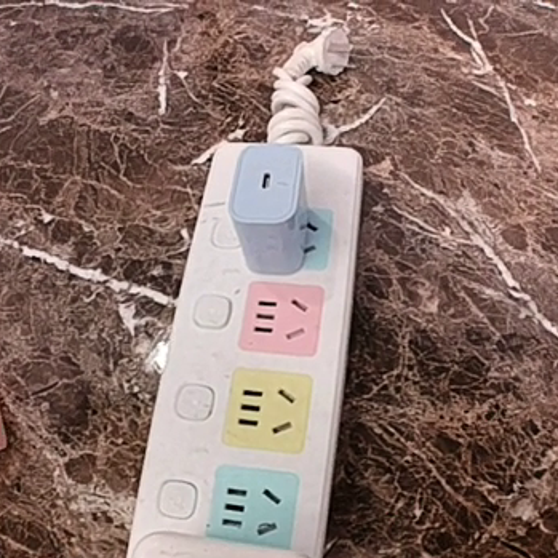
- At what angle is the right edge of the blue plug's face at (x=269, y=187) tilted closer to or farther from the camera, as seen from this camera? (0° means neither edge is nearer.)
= closer by 9 degrees
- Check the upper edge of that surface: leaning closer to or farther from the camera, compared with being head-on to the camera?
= farther
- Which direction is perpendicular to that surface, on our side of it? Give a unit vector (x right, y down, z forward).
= [-0.11, -0.48, -0.87]
